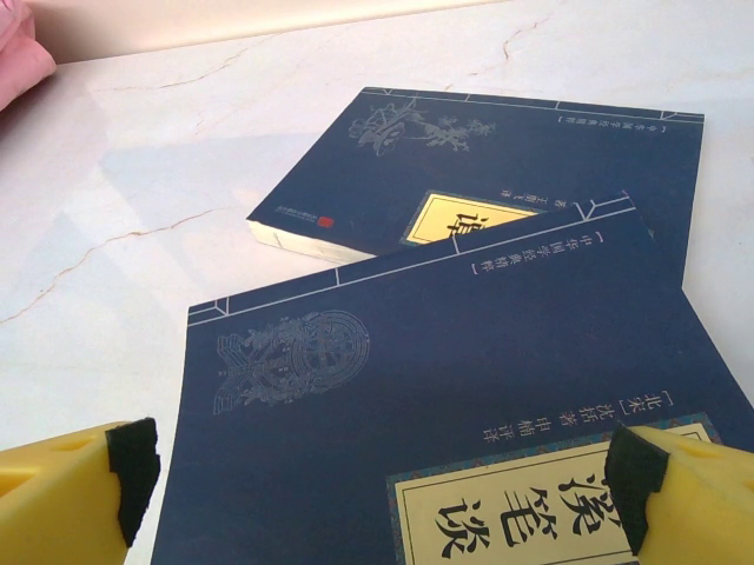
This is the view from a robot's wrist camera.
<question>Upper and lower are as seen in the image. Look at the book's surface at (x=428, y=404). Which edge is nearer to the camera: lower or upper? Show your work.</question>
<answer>Normal (right, down, forward): (-0.20, -0.57, -0.80)
Result: the lower edge</answer>
